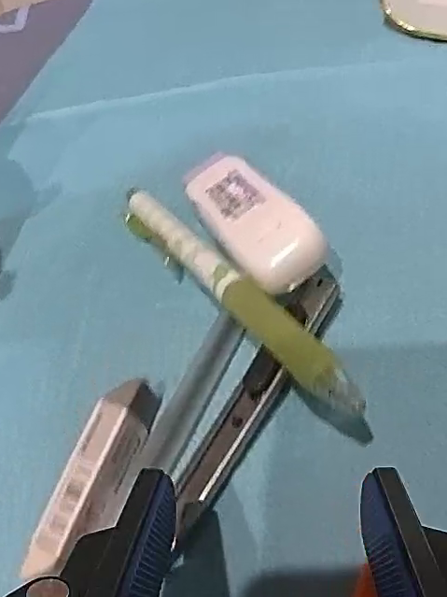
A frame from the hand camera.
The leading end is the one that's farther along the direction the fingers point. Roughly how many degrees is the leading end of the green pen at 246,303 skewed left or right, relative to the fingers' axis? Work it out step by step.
Ends: left 128,194; right 364,413
Axis, right to left (right, down, forward): (-0.52, -0.50, 0.69)
Fingers: (0.08, -0.20, 0.98)
Result: 38° left
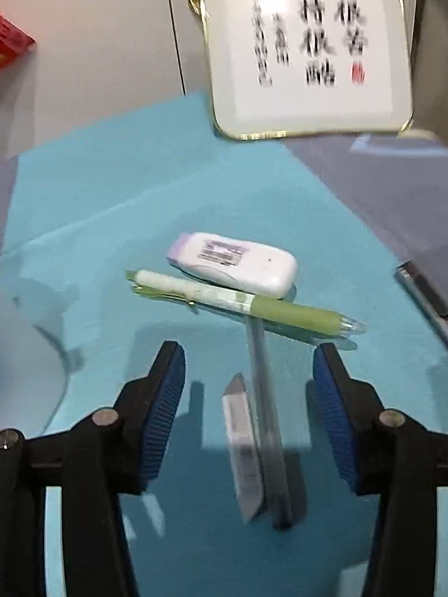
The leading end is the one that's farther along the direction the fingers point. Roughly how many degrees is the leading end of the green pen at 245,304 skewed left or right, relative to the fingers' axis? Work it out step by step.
Ends: left 125,276; right 365,329
Axis, right to left (right, down, forward): (-0.87, -0.19, 0.46)
Fingers: (0.07, -0.36, 0.93)
Result: 64° left
